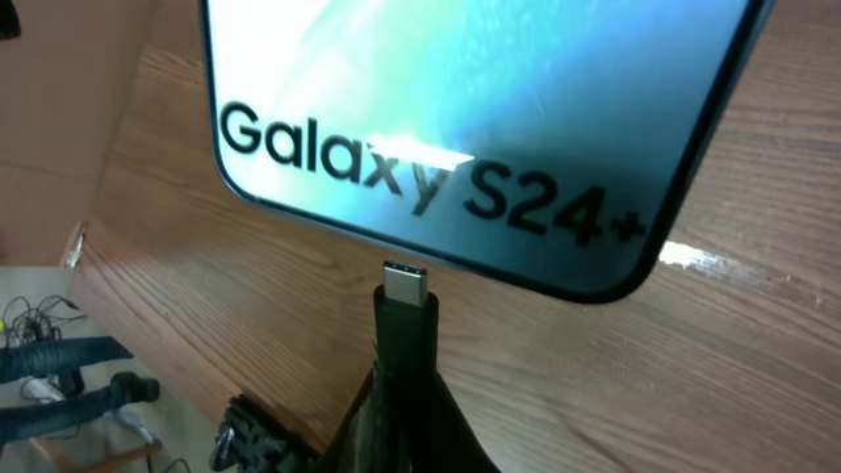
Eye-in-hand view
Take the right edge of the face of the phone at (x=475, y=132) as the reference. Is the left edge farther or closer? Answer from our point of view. farther
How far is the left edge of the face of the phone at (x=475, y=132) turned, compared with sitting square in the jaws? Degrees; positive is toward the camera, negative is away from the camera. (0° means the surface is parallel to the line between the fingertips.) -19
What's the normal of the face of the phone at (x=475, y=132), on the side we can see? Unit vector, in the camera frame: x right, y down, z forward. [-0.32, 0.31, -0.90]
